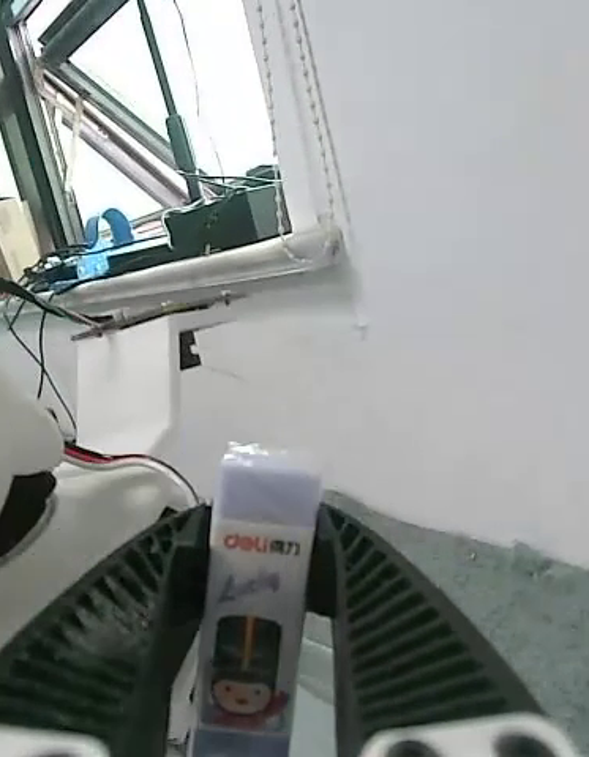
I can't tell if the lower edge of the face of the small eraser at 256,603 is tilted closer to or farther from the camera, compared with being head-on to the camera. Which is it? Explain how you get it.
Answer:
Normal (right, down, forward): [0.02, 0.14, -0.99]
Result: Farther.
